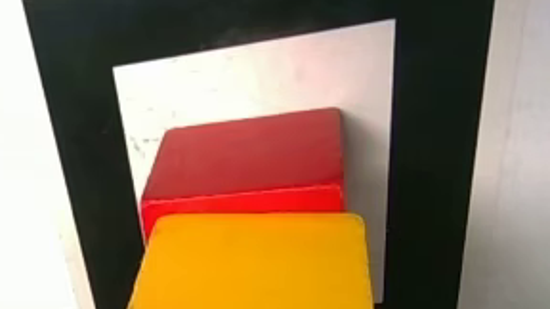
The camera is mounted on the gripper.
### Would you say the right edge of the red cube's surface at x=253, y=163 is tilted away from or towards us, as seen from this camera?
Towards us

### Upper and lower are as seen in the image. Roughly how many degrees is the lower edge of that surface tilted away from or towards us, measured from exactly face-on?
67° towards us

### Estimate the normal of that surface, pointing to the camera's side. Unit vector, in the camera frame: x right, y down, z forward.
[-0.09, -0.92, -0.39]

